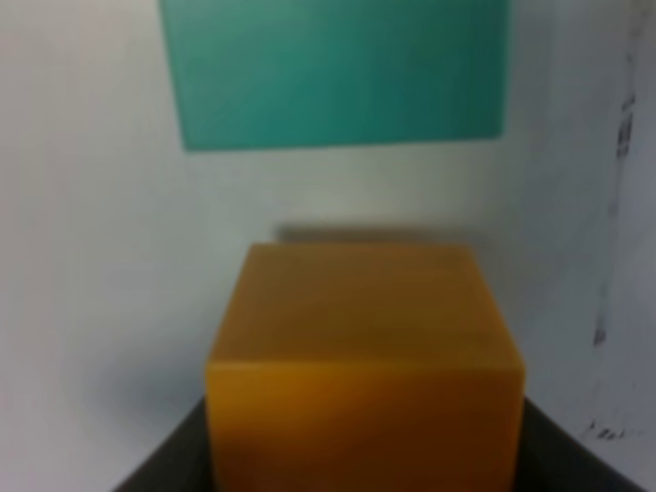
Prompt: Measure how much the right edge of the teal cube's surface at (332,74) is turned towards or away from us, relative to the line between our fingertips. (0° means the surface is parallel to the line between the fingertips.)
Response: 1° towards

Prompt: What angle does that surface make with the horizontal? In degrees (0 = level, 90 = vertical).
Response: 0°

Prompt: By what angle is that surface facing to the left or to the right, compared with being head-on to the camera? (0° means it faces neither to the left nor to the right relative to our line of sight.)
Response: 1° right

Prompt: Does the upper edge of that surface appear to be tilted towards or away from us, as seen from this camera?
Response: towards

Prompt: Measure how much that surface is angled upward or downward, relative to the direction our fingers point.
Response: 2° down

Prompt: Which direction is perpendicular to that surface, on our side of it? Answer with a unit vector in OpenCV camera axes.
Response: [0.01, 0.42, -0.91]

